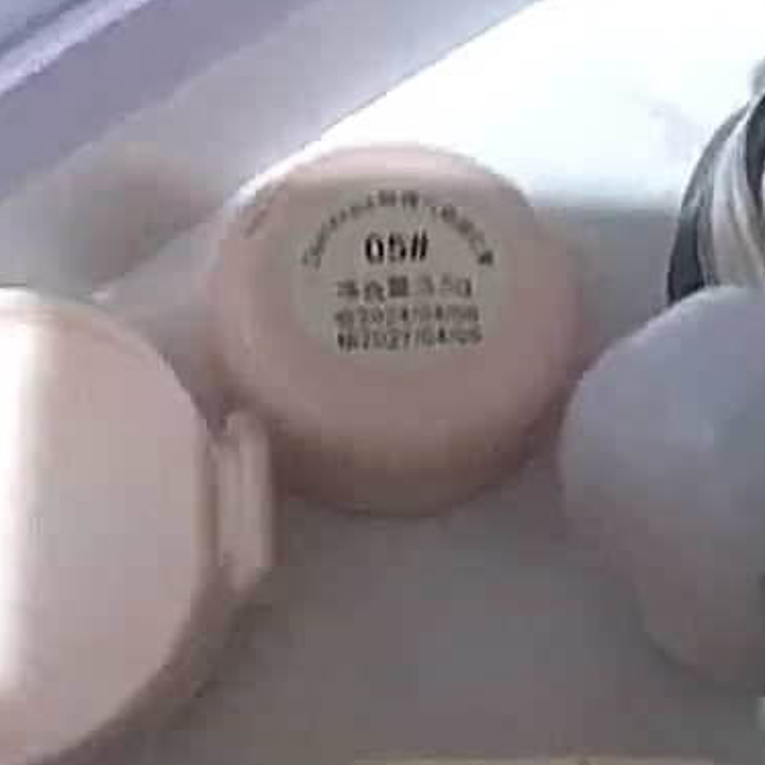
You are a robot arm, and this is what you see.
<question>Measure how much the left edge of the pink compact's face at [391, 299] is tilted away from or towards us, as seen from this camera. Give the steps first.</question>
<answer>Normal (right, down, forward): [0.07, -0.39, -0.92]
Result: Towards by 5°.</answer>
